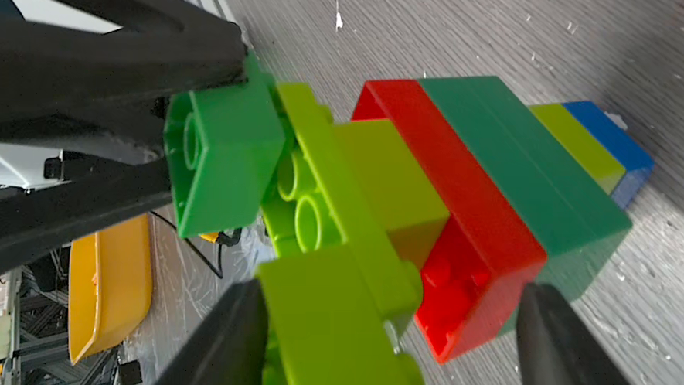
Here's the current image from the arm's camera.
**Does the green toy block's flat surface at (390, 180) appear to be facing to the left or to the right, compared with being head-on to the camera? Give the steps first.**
Normal (right, down, forward): x=0.27, y=-0.62, z=-0.73
Result: To the right

